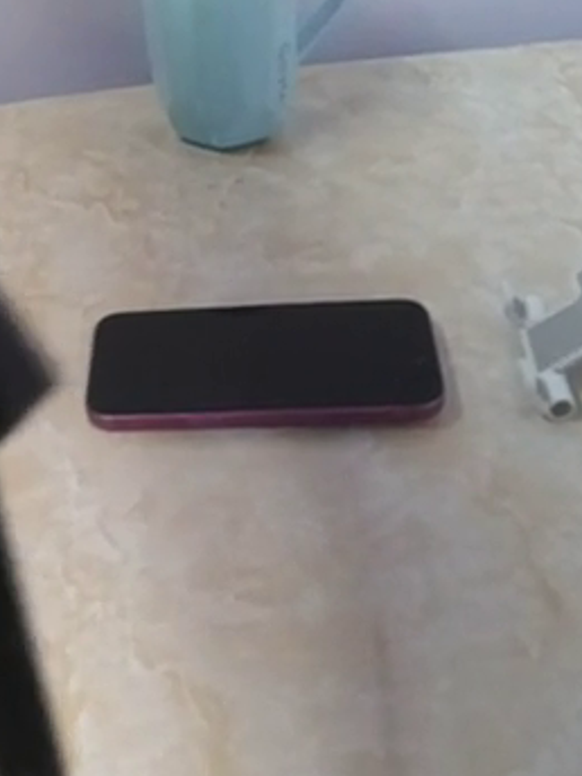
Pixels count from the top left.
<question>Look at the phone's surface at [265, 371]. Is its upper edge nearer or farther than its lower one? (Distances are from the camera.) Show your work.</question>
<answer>Normal (right, down, forward): (0.00, -0.73, -0.68)
Result: farther</answer>
